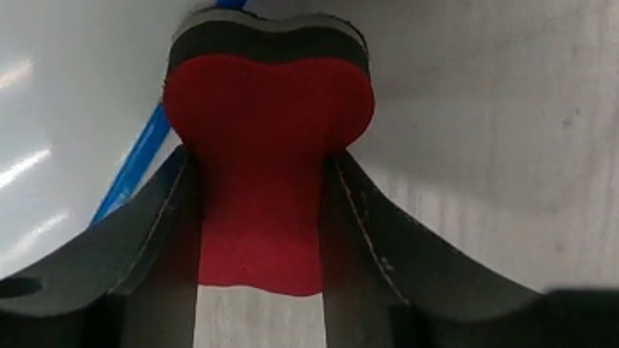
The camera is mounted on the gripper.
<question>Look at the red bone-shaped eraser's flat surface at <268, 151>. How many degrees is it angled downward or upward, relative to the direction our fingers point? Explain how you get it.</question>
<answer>Normal (right, down, forward): x=0.03, y=0.70, z=-0.72
Fingers: x=-0.04, y=-0.85, z=0.53
Result: 14° up.</answer>
